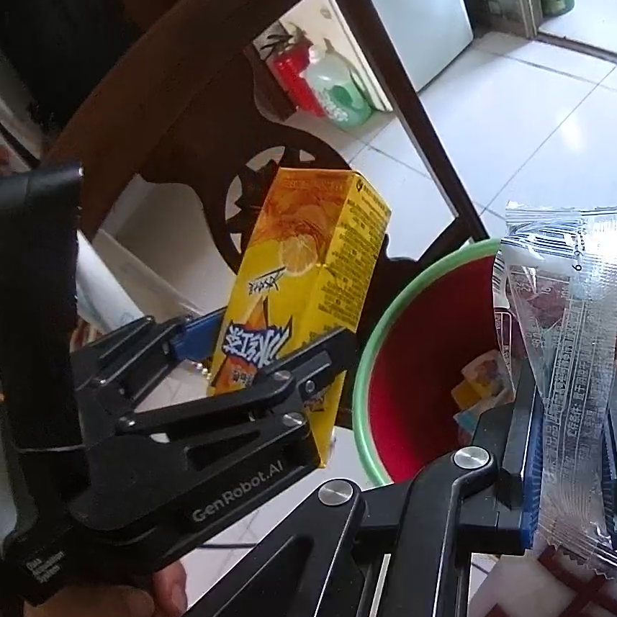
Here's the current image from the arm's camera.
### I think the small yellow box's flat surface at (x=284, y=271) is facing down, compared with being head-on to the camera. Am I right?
no

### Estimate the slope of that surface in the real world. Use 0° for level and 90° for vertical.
5°

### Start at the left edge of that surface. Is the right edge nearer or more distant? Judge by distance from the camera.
nearer

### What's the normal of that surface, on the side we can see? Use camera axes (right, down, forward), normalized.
(-0.60, -0.28, -0.75)

